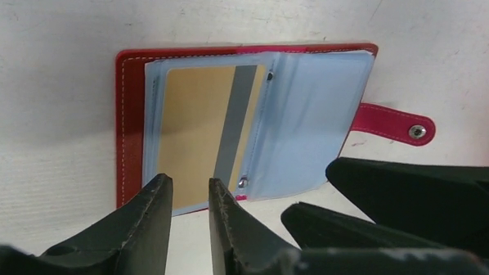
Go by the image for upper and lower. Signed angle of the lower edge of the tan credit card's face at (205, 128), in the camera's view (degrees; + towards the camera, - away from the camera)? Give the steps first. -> Normal (right, down, forward): x=0.46, y=0.50, z=-0.73
Result: -31
